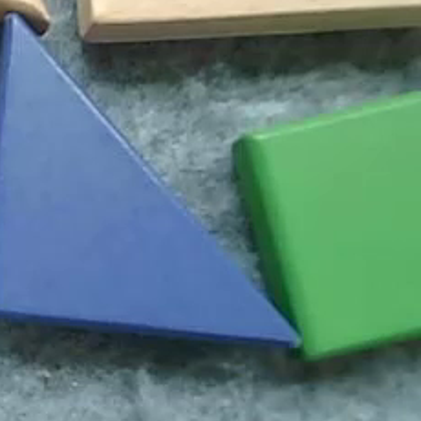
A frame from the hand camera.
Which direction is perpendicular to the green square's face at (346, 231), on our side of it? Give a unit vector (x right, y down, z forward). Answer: (0.29, -0.16, -0.94)
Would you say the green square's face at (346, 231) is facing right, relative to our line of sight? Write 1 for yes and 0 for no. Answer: 1
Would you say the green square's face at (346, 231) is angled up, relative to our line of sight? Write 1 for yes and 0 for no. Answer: 1
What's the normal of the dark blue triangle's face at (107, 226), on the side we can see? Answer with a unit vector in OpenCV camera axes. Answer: (0.35, -0.18, -0.92)
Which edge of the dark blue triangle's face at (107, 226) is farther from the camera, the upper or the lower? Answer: upper
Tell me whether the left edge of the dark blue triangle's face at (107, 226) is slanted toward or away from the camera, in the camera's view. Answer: toward
